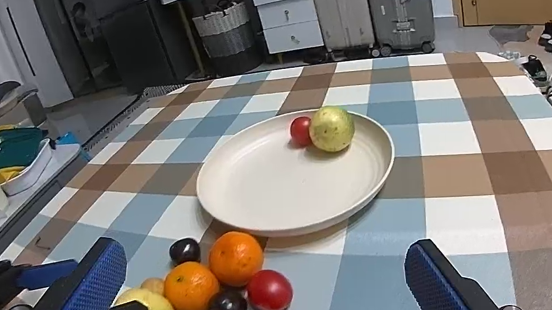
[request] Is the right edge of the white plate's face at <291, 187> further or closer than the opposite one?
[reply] closer
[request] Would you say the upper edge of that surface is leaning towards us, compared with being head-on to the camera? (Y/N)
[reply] N
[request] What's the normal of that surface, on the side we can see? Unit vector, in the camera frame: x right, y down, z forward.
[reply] x=-0.24, y=-0.81, z=-0.54
